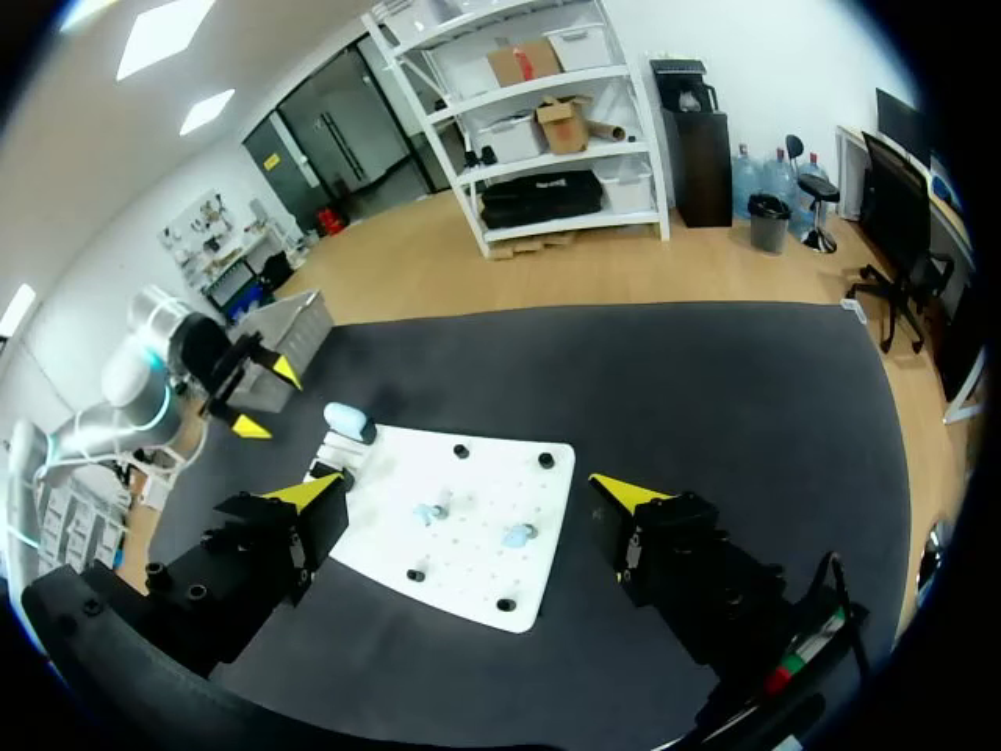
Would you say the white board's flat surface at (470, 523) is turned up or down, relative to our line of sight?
Up

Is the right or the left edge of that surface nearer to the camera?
Right

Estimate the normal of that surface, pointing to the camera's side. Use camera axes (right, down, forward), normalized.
x=-0.31, y=-0.61, z=-0.73

